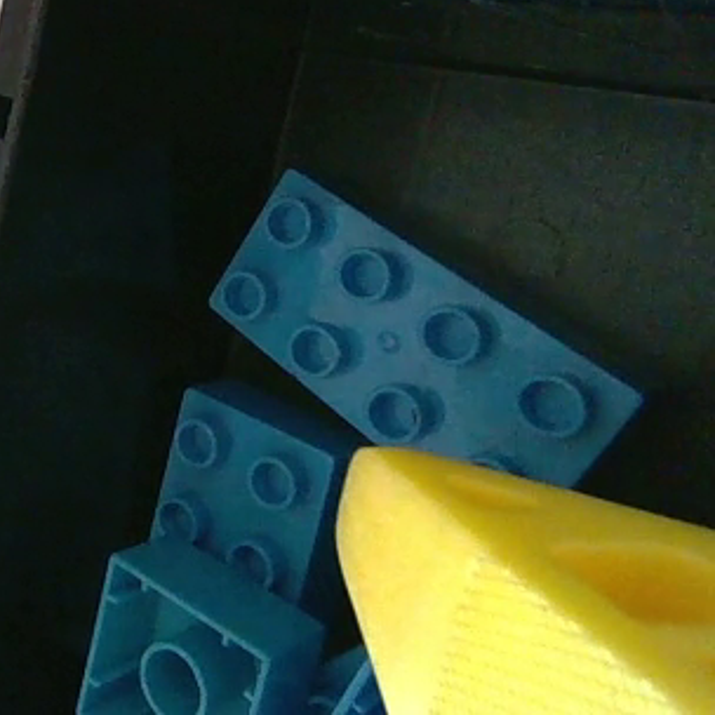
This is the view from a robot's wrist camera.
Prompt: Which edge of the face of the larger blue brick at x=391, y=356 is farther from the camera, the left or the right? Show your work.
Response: Normal (right, down, forward): [-0.40, 0.05, -0.91]
Result: Left

